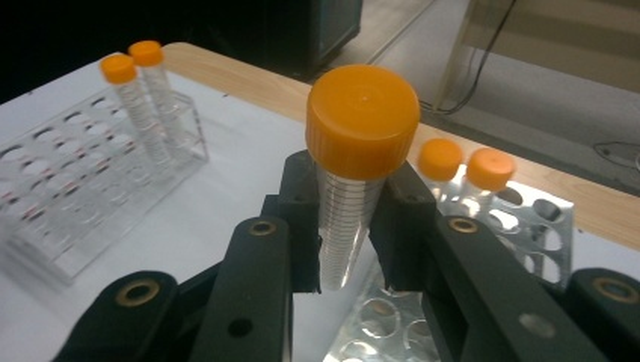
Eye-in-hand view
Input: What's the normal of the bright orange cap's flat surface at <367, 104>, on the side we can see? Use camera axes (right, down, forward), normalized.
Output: [0.00, -0.45, -0.90]
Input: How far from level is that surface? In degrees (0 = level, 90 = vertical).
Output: 16 degrees
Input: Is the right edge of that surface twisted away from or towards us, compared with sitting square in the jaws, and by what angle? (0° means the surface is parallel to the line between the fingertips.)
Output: 0 degrees
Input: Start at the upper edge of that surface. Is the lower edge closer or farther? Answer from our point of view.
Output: closer
